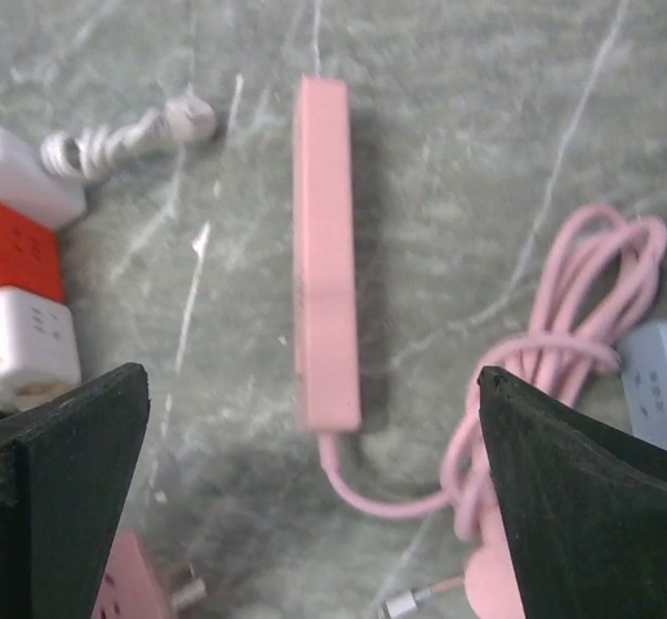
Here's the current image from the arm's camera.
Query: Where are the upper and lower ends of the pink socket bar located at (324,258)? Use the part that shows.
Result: (320,76) and (327,432)
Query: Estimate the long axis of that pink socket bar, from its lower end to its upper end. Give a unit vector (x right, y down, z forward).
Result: x=-0.02, y=-0.97, z=0.24
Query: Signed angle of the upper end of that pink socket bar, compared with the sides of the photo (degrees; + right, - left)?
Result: -1
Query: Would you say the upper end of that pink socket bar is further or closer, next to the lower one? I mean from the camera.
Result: further
